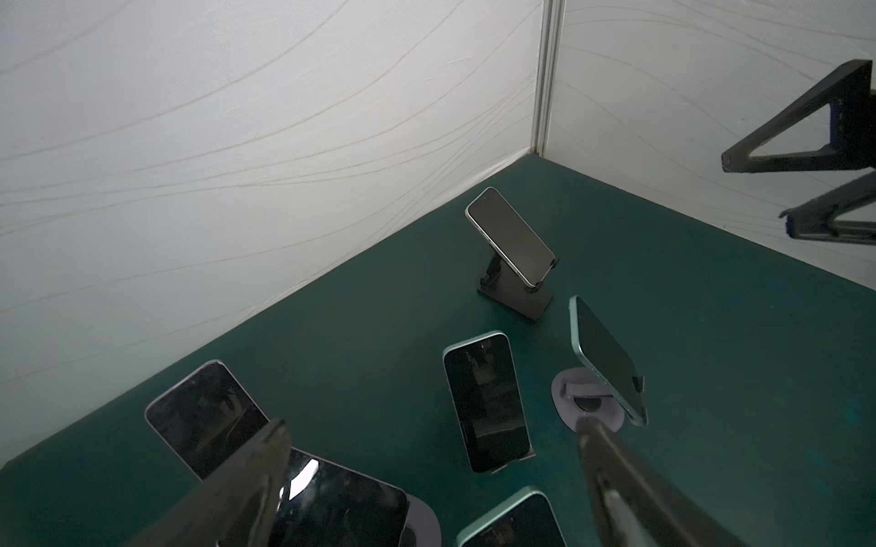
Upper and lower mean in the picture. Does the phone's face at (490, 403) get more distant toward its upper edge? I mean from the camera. No
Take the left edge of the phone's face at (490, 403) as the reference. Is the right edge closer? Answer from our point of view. No
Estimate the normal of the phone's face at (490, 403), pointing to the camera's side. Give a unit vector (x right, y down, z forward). x=0.17, y=0.22, z=-0.96
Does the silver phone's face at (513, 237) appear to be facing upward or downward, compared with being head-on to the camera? Up
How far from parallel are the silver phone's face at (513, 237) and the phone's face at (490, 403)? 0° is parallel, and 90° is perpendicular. 31 degrees
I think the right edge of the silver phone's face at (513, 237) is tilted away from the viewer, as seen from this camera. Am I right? Yes
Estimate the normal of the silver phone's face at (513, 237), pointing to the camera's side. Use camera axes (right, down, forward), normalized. x=0.35, y=-0.29, z=-0.89
